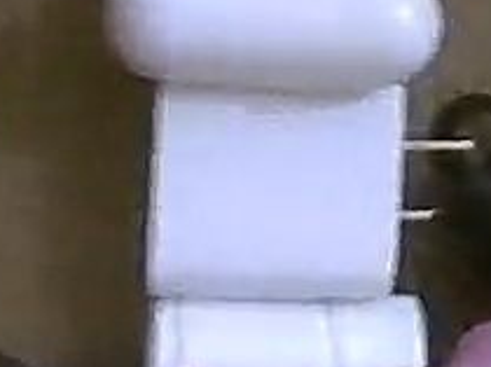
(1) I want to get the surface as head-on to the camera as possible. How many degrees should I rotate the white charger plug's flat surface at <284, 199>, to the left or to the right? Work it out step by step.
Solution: Normal (right, down, forward): (0.08, 0.17, -0.98)
Result: Turn it to the left by 6°.
